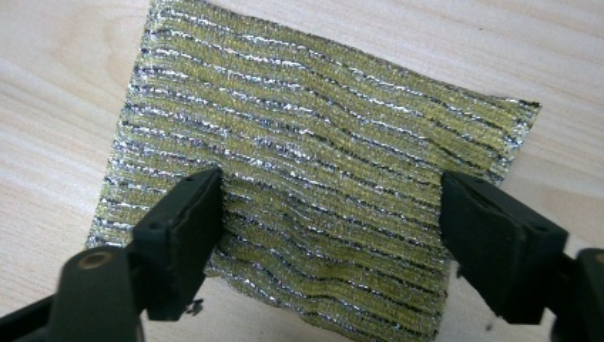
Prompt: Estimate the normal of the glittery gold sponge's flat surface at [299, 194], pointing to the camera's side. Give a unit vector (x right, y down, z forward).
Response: [-0.04, -0.03, -1.00]

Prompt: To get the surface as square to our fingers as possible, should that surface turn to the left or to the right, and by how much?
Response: Turn it 3° right

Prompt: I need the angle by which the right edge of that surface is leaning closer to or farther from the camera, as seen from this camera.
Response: 3° closer

